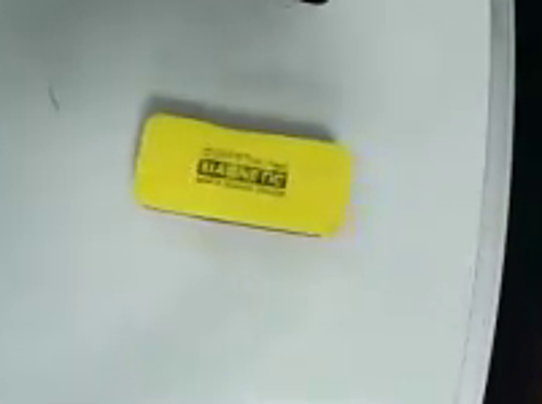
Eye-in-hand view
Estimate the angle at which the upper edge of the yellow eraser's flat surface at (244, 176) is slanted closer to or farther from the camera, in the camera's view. 5 degrees farther.
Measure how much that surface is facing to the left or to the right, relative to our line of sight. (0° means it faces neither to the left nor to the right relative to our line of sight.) 0 degrees.
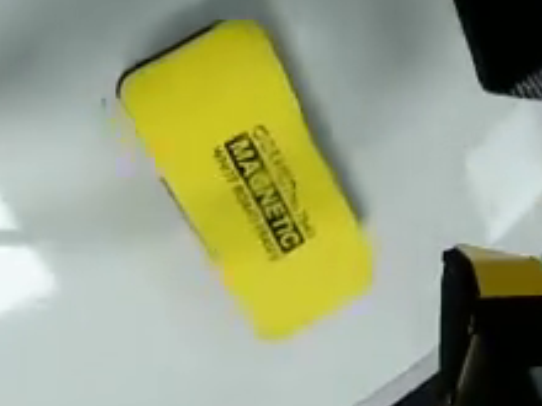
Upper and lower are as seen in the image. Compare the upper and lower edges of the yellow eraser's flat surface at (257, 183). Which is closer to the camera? Upper.
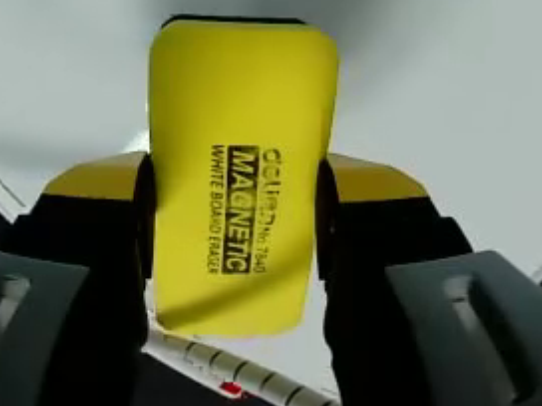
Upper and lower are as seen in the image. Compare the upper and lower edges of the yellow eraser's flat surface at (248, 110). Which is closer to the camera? Upper.
